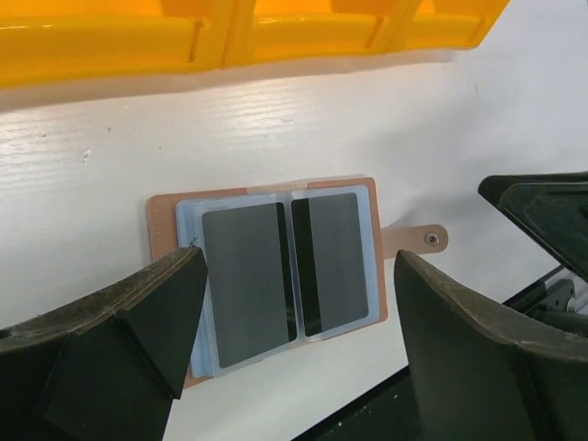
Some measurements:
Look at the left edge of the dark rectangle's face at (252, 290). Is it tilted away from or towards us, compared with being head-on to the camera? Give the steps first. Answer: Normal (right, down, forward): x=0.59, y=0.00, z=-0.80
Result: Towards
